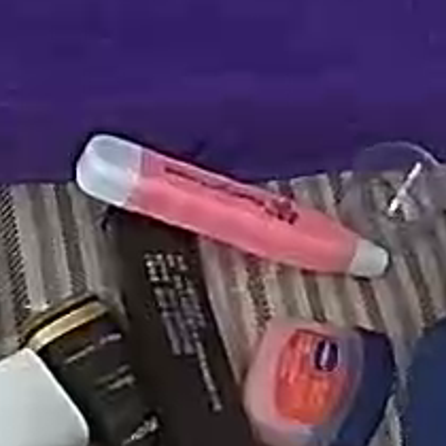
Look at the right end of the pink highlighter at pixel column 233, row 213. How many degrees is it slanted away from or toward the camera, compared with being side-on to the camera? 19° away from the camera
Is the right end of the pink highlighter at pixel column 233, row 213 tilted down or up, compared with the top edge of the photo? down
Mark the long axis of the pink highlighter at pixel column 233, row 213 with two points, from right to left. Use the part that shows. column 388, row 266 and column 77, row 159
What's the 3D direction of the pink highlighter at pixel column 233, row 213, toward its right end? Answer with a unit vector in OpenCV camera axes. x=0.90, y=0.32, z=0.31
